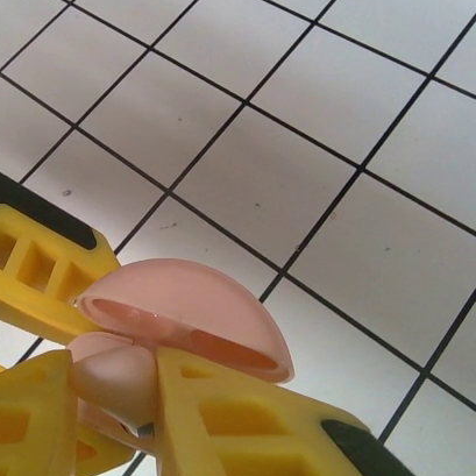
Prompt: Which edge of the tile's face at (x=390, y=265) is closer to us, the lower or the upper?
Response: The lower edge.

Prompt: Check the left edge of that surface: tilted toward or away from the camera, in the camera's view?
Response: Toward the camera.

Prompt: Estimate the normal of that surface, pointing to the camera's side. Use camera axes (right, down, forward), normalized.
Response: x=0.11, y=-0.32, z=-0.94

